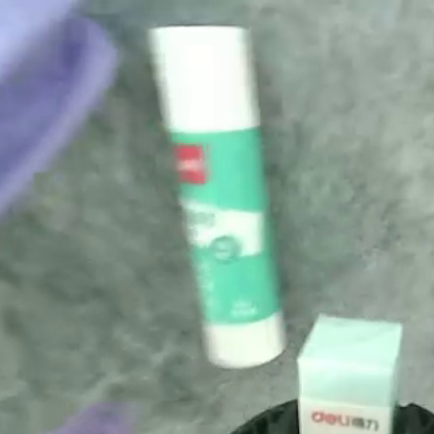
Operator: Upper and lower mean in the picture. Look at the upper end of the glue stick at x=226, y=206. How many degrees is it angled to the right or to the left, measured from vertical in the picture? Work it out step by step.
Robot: Ends: upper x=200, y=25; lower x=249, y=366
Result: 8° left
